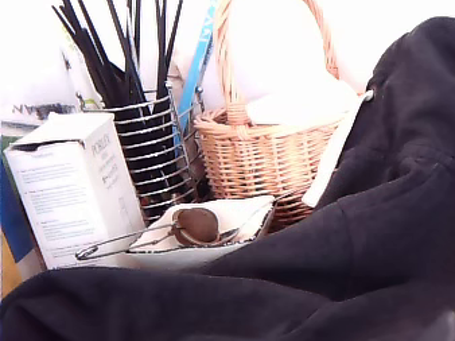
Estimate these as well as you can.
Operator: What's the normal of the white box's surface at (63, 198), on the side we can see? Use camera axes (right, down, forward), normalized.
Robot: x=-0.18, y=0.33, z=-0.93
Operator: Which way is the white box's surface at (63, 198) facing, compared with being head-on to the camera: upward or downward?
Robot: downward
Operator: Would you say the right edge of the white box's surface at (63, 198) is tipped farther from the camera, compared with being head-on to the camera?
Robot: no
